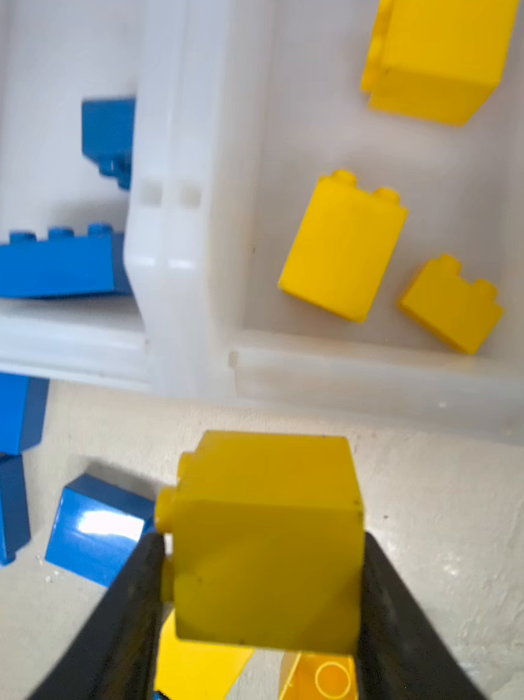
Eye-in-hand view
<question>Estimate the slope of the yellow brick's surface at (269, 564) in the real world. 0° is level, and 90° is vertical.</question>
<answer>5°</answer>
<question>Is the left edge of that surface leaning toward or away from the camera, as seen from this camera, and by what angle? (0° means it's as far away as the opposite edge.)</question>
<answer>away by 5°</answer>
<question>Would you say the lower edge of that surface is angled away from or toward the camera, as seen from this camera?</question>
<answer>away</answer>
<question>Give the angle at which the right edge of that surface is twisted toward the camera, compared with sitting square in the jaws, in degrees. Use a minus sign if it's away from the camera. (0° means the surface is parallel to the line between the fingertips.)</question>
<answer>6</answer>
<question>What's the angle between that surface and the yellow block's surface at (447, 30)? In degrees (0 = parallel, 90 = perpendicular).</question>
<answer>5°</answer>
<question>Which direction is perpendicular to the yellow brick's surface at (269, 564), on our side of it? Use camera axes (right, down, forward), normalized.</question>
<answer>x=-0.09, y=0.18, z=-0.98</answer>
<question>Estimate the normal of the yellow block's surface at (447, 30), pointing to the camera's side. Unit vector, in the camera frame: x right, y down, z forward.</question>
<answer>x=-0.10, y=0.09, z=-0.99</answer>
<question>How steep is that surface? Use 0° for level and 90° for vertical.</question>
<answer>1°</answer>
